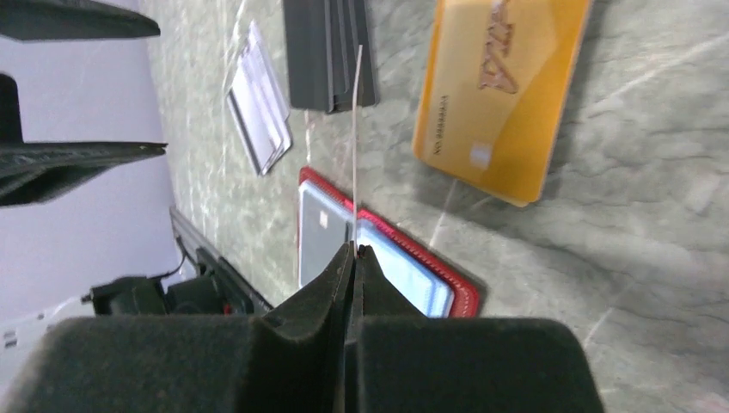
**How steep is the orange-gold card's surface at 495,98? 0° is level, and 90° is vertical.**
1 degree

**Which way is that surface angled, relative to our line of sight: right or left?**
Left

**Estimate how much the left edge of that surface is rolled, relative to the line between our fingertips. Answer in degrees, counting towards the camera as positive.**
-51

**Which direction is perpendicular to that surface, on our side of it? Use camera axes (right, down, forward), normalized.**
[-0.79, 0.20, -0.58]

